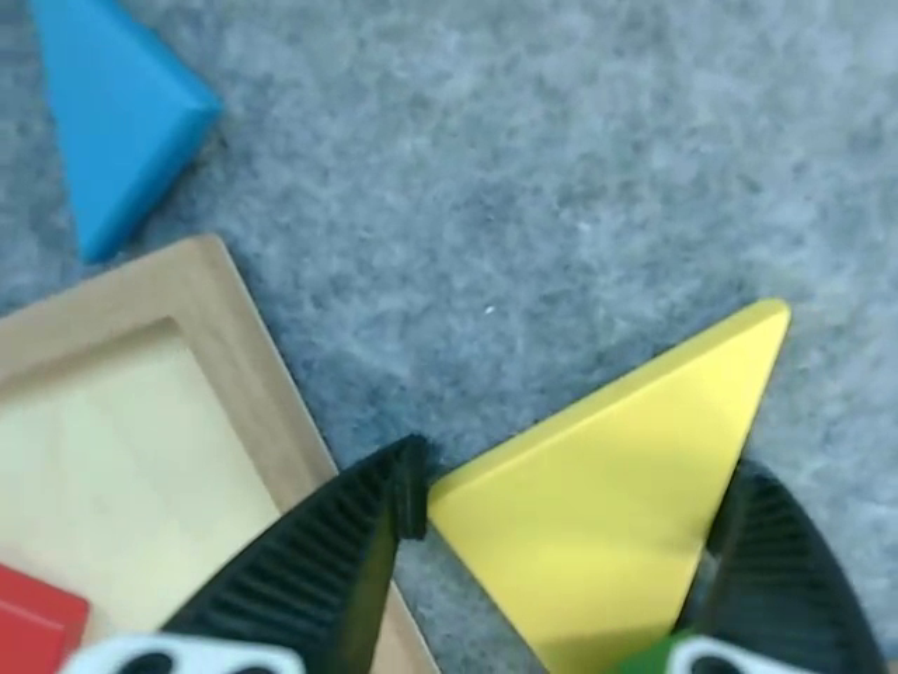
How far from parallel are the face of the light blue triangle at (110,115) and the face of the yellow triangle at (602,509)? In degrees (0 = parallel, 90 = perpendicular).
6°

